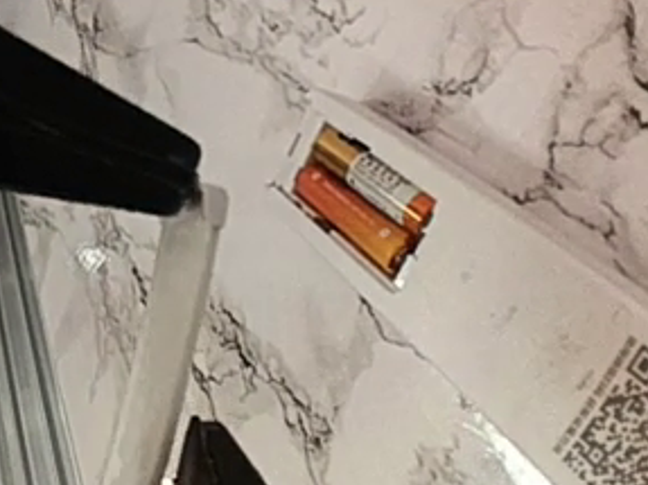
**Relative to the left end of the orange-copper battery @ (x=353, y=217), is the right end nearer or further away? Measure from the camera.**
Nearer.

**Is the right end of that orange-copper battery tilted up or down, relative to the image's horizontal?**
Down.

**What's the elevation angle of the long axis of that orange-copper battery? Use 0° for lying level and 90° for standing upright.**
2 deg.

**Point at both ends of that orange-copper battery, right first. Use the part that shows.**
(x=408, y=261) and (x=299, y=173)

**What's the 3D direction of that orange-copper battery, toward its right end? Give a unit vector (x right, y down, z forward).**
x=0.53, y=0.47, z=-0.70

